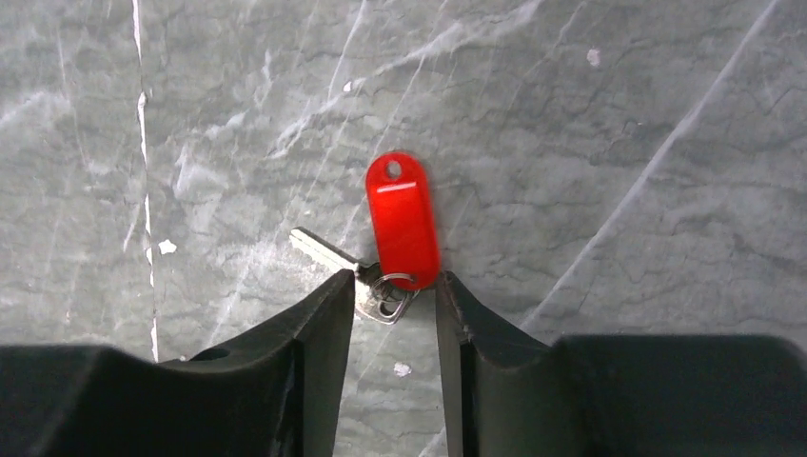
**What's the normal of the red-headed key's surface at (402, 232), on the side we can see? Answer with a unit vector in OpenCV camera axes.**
[-0.18, 0.25, -0.95]

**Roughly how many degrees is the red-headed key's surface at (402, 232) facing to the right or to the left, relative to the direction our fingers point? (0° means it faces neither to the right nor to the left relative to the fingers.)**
11 deg to the left

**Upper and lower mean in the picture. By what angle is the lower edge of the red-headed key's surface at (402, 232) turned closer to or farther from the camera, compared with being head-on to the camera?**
15 deg farther from the camera

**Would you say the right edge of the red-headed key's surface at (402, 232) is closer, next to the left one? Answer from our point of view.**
yes

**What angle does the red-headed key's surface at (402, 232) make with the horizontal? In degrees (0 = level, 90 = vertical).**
2 deg

